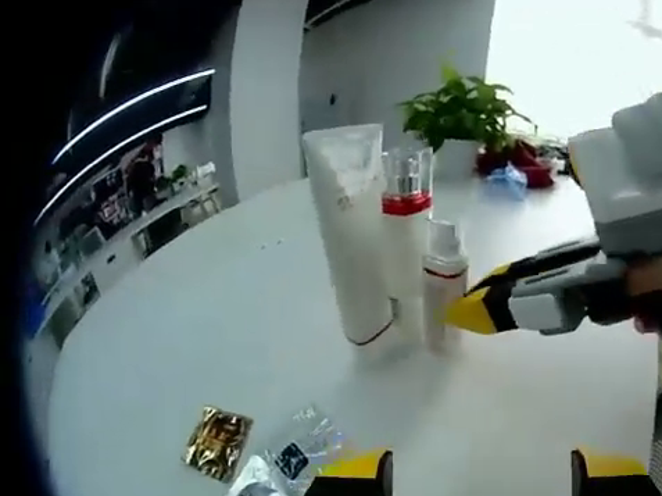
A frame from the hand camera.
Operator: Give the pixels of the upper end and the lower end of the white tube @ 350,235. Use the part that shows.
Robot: 341,126 and 370,344
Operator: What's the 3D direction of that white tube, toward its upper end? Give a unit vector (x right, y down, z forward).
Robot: x=-0.20, y=-0.91, z=-0.36
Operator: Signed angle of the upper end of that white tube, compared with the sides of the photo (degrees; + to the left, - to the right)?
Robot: 8
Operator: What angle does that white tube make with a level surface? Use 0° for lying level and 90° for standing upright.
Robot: 88 deg.
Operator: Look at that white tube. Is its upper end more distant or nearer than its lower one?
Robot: Nearer.
